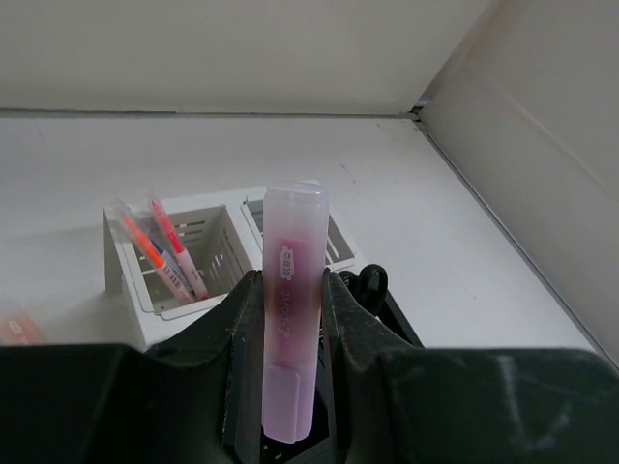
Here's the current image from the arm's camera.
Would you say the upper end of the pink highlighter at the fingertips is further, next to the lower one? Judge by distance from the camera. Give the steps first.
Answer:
Ends: upper (x=297, y=182); lower (x=286, y=443)
Axis, lower to upper (right, down, forward): [0.06, -0.95, -0.32]
Result: nope
